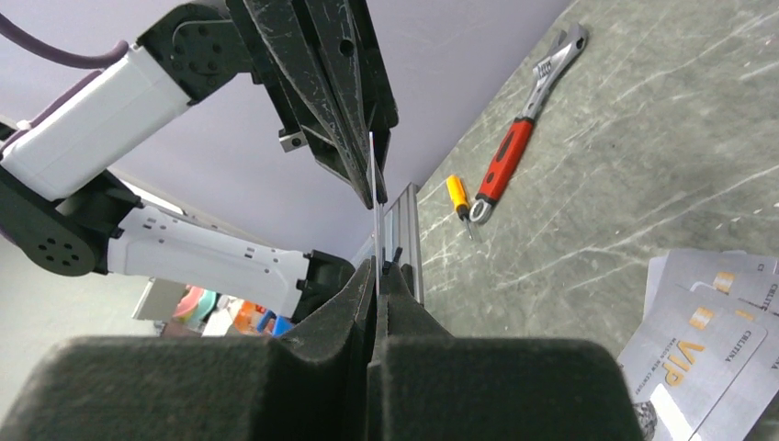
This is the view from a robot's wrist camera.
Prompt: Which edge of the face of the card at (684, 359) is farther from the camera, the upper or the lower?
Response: The upper edge.

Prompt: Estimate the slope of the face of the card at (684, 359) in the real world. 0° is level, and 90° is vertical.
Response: 0°.

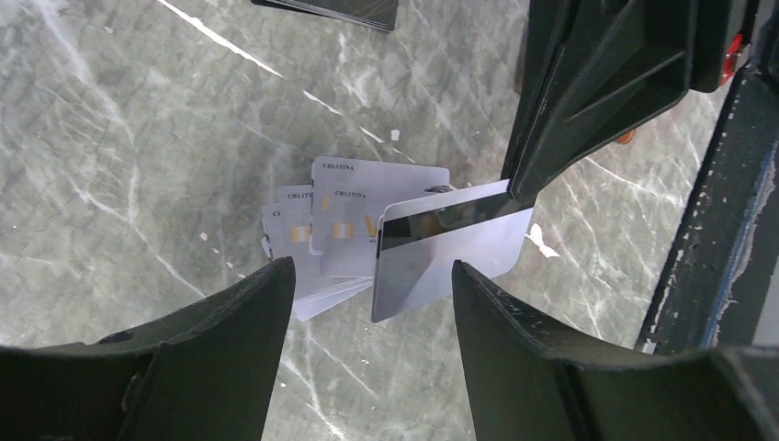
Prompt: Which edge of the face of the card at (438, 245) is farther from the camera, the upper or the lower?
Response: The lower edge.

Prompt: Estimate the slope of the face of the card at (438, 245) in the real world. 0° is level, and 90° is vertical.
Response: 33°.

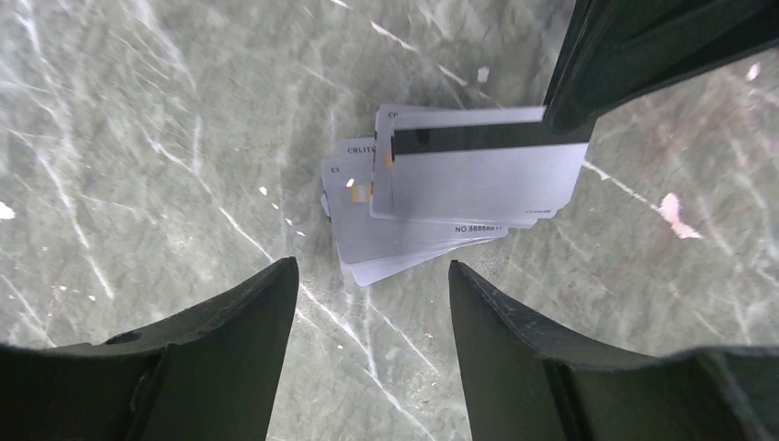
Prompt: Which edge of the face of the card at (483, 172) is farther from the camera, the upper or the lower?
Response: The lower edge.

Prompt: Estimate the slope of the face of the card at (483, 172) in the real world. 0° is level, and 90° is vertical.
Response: 37°.

